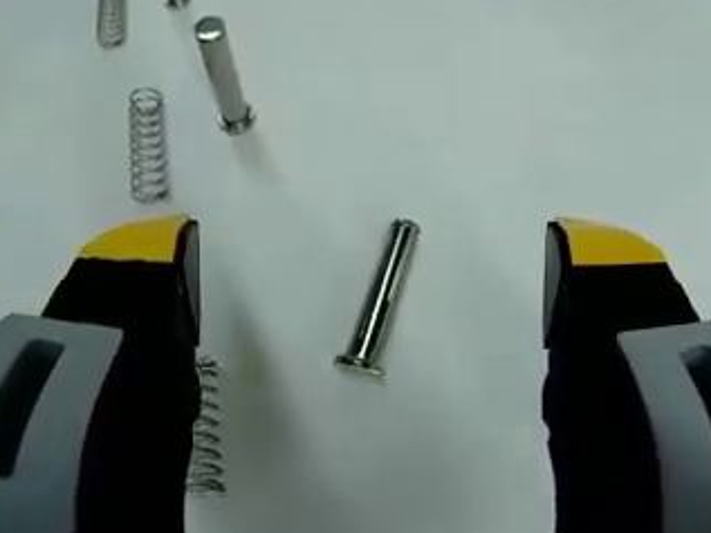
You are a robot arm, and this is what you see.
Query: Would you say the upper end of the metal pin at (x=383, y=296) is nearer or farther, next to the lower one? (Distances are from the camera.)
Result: Farther
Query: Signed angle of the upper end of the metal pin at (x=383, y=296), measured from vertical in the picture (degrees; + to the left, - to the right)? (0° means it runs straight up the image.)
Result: -18
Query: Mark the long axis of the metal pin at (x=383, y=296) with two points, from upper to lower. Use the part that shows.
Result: (x=406, y=219) and (x=358, y=372)
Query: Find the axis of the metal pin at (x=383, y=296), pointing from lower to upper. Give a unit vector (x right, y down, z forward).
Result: [0.30, -0.92, 0.25]
